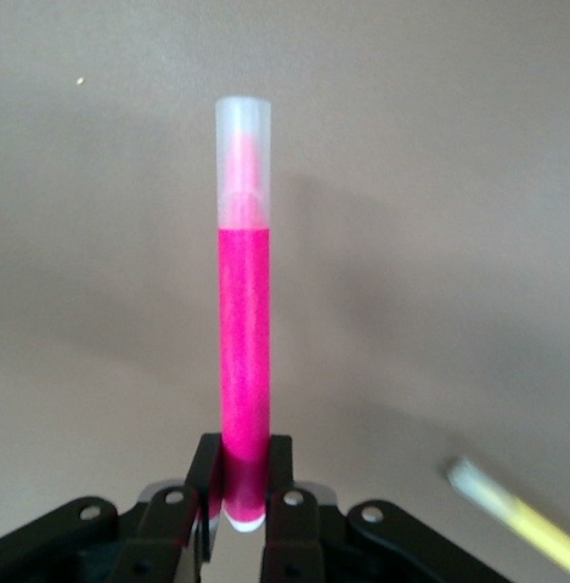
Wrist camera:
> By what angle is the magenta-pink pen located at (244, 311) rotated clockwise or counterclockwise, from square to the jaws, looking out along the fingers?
clockwise by 1°
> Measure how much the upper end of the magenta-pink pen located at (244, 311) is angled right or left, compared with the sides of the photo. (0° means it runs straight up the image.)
0°
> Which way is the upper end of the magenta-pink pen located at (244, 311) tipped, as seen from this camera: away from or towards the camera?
towards the camera
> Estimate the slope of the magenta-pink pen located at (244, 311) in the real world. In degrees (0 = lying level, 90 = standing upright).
4°
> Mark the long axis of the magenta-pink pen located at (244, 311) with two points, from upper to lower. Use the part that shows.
(244, 97) and (245, 531)
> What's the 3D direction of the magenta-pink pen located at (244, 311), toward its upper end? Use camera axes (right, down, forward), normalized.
x=0.01, y=-0.99, z=-0.16
